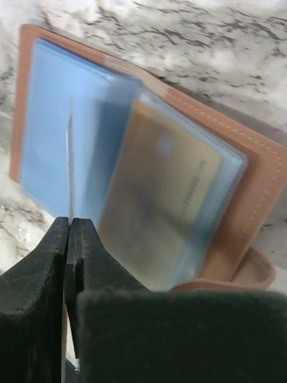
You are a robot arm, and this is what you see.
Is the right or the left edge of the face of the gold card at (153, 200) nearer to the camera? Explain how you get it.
Normal (right, down, forward): (-0.74, 0.15, -0.65)
Result: the right edge
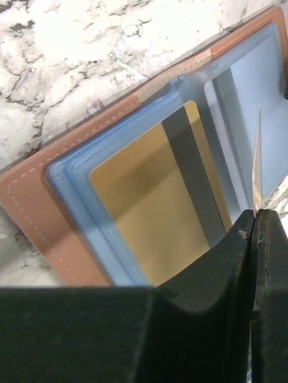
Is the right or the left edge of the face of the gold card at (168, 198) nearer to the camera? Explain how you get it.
Normal (right, down, forward): (0.59, 0.29, -0.75)
Result: the left edge
